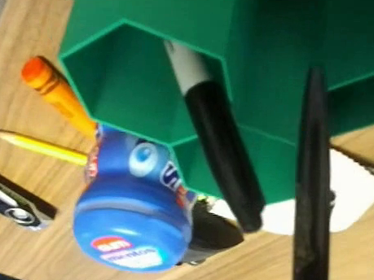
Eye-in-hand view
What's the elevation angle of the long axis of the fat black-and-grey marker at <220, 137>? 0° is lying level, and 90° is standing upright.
55°

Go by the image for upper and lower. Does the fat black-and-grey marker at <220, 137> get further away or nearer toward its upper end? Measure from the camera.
further away

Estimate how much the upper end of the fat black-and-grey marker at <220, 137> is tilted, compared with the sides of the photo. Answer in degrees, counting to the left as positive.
22

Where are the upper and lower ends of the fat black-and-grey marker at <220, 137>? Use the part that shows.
<179, 36> and <258, 231>

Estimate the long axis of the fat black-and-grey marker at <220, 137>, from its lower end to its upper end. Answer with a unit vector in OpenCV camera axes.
[-0.36, -0.88, 0.31]

